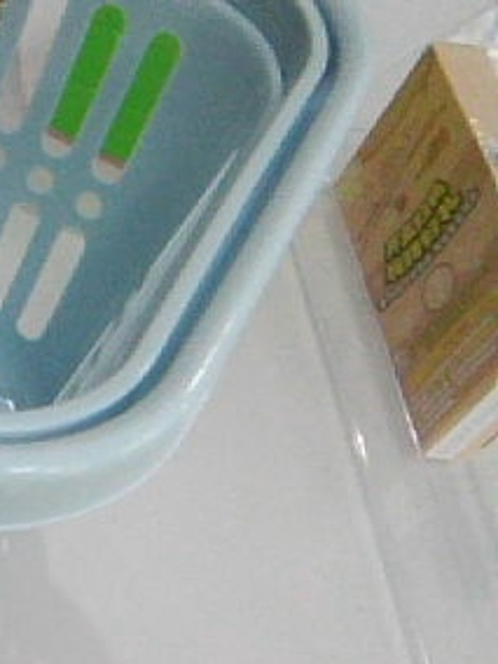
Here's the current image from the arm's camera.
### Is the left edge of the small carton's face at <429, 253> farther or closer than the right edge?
Farther

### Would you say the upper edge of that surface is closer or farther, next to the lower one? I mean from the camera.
Farther

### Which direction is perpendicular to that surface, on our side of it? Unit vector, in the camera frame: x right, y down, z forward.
[-0.88, -0.13, -0.46]

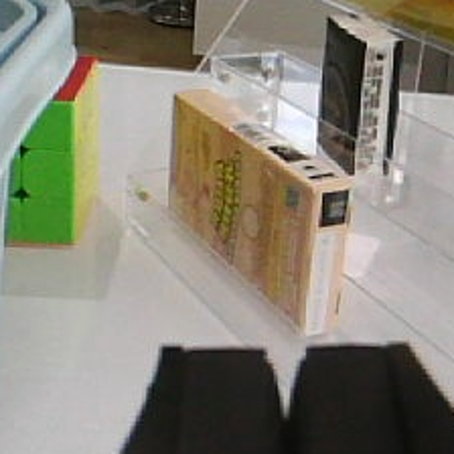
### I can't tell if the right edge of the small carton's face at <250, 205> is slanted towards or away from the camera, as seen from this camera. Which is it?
Towards

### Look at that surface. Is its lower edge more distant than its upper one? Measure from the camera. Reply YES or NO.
YES

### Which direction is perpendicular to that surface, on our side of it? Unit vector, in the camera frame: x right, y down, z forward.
[-0.88, 0.15, -0.46]

